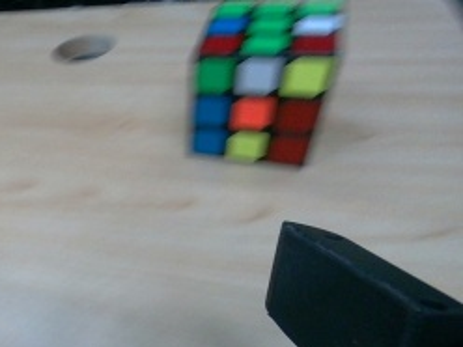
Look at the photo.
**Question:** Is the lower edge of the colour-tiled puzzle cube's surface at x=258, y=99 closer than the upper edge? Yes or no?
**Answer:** no

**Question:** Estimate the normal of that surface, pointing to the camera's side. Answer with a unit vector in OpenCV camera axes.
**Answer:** [-0.14, 0.64, -0.76]

